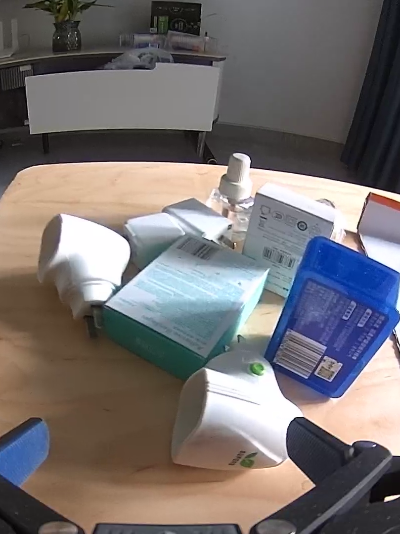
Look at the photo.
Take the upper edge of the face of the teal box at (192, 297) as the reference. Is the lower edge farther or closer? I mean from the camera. Closer
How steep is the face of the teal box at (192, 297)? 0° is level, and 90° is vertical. 1°
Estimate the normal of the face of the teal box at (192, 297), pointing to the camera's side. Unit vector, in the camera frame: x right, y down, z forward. [0.12, -0.76, -0.64]
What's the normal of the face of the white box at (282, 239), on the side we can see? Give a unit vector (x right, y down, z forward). [-0.44, 0.49, -0.75]
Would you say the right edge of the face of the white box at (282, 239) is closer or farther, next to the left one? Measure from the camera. Closer
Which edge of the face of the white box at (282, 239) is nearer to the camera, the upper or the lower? Upper
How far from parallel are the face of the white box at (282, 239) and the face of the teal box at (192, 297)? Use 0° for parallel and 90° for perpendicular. 87°
